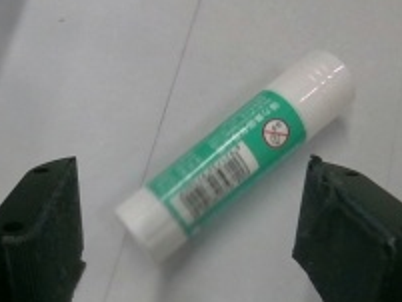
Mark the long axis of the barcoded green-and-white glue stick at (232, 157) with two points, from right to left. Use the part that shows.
(342, 63) and (135, 239)

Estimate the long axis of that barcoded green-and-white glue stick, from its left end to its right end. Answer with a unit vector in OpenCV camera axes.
(0.74, -0.61, 0.28)

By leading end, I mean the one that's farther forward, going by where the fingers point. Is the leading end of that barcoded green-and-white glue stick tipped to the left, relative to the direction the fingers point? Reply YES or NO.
NO

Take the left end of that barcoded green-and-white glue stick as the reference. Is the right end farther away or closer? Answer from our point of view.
farther away

